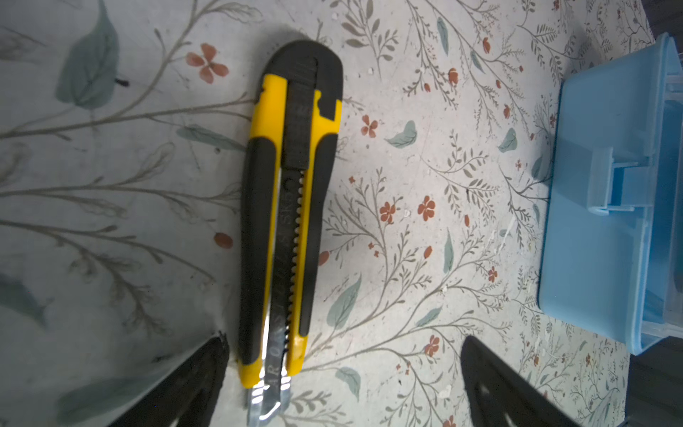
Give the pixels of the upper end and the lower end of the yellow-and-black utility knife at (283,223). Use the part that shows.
(300,38) and (264,425)
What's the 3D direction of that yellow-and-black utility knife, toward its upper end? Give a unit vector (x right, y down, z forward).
x=0.12, y=-0.99, z=-0.07
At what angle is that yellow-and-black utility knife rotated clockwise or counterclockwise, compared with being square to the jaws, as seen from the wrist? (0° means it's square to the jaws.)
CW by 7 deg
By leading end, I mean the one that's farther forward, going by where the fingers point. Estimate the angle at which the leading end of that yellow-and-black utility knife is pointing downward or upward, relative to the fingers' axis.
up by 67 deg
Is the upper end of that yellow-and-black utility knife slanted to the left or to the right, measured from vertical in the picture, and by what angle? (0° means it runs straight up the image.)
right by 5 deg
